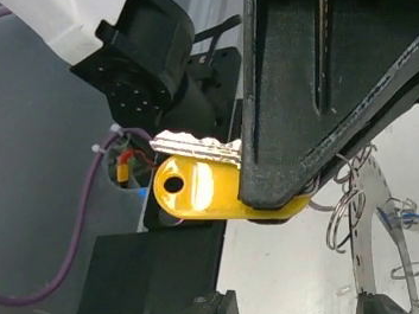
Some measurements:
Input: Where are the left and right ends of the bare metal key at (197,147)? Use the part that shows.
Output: (151,139) and (241,155)
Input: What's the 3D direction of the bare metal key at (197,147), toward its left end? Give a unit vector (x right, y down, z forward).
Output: (-0.98, -0.17, 0.14)
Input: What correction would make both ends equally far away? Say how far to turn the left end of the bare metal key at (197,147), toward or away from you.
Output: turn it 10 deg toward me
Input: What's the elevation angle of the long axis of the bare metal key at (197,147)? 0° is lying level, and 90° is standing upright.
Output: 27 deg
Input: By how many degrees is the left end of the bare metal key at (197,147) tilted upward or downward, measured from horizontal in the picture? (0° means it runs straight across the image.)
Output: 10 deg up
